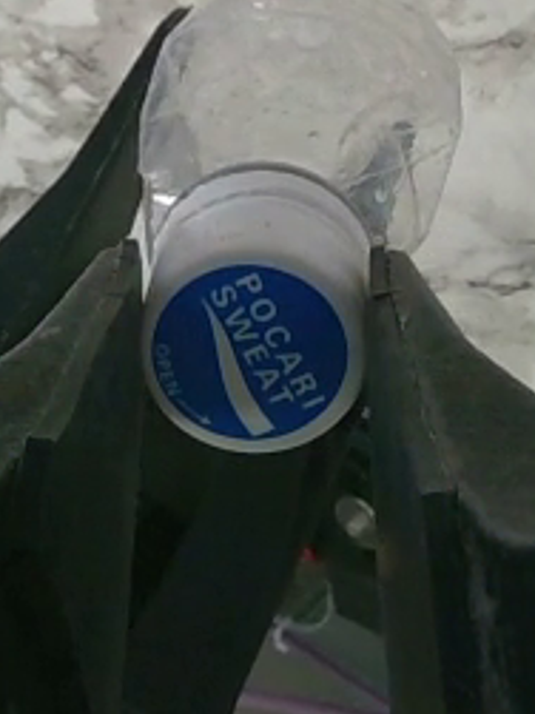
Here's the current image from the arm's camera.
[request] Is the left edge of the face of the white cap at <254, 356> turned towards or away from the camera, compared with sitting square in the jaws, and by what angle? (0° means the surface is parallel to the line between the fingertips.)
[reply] 7 deg away.
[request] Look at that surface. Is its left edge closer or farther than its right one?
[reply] Farther.
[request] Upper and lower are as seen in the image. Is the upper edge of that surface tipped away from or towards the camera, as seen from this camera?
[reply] Towards.
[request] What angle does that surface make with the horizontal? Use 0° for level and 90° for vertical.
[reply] 33 deg.
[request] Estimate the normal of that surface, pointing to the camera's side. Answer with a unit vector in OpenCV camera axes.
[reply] (-0.15, 0.53, -0.84)
